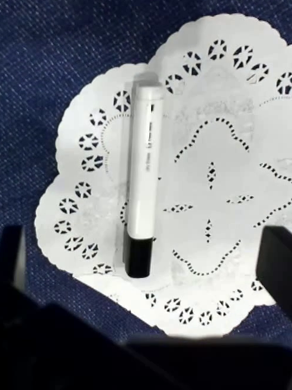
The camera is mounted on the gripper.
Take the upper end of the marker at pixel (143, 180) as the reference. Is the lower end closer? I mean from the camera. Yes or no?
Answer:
No
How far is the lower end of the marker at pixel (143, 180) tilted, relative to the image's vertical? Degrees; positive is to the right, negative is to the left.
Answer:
-3
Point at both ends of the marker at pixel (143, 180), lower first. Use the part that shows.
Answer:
(138, 278) and (148, 82)
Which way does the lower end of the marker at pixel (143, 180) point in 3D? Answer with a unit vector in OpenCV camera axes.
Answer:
x=-0.05, y=0.90, z=0.43
